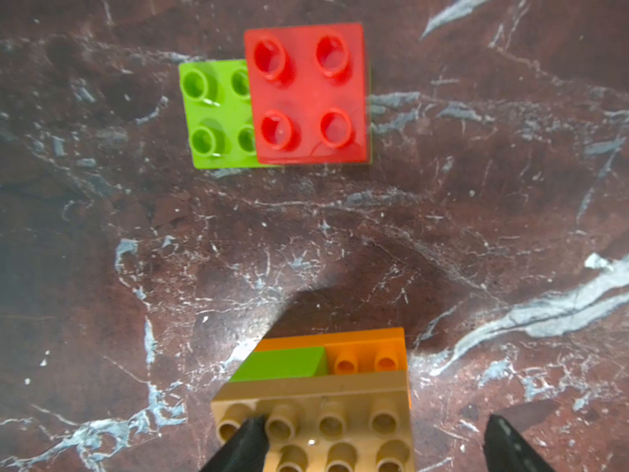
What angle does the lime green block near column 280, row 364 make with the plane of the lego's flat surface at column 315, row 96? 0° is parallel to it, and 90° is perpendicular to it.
9 degrees.

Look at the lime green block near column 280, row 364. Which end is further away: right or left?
Left.

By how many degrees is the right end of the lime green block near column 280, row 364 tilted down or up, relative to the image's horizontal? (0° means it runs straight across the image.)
Up by 8 degrees.

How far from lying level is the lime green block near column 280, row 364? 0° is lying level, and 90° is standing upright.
7 degrees.

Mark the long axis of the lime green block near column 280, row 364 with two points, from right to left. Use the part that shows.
column 327, row 358 and column 229, row 371

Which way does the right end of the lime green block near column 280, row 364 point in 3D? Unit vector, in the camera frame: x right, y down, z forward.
x=0.98, y=-0.12, z=-0.15

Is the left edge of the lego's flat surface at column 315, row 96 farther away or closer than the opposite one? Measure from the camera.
Farther away.

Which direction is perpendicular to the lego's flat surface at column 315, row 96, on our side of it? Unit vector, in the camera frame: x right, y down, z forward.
x=-0.28, y=0.18, z=-0.94

